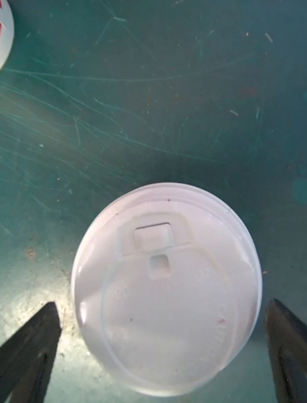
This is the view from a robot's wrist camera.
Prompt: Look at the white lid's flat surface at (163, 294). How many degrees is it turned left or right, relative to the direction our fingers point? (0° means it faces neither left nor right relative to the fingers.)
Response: 0°

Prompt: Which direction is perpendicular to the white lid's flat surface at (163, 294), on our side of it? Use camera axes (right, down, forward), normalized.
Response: x=-0.01, y=-0.12, z=-0.99

